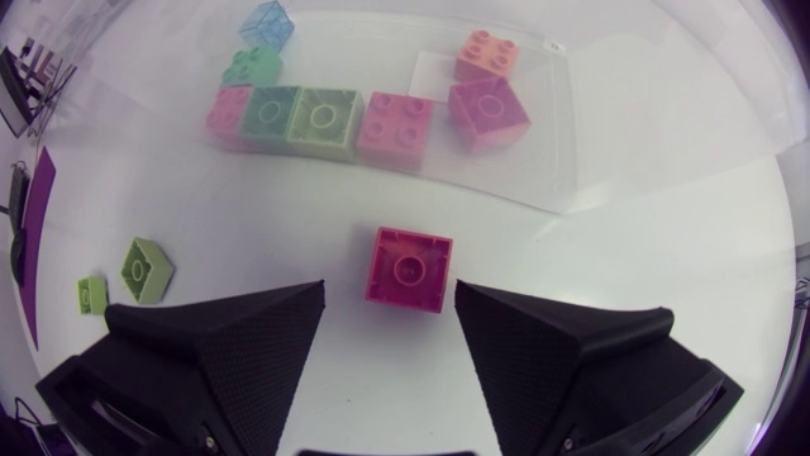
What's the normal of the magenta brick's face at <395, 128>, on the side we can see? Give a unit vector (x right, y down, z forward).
(-0.01, -0.07, -1.00)
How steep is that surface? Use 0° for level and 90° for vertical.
7 deg
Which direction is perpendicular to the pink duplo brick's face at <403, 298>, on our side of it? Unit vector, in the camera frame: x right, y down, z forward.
(-0.04, -0.17, -0.98)
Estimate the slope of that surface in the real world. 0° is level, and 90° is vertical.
1 deg
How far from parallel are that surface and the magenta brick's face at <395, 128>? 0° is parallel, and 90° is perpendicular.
6 deg
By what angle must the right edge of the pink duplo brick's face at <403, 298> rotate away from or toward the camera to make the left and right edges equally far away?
Turn it 2 deg away from the camera
